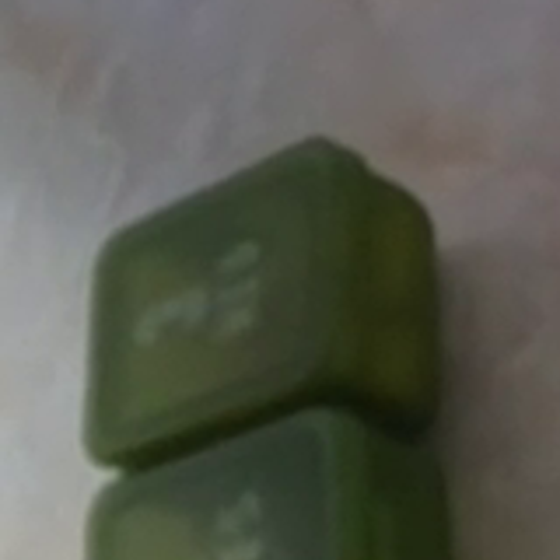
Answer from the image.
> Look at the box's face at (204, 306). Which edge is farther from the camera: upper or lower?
the upper edge
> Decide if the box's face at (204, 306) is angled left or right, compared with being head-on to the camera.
left
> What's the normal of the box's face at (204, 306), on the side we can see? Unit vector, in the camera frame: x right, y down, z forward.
[-0.72, -0.29, -0.63]
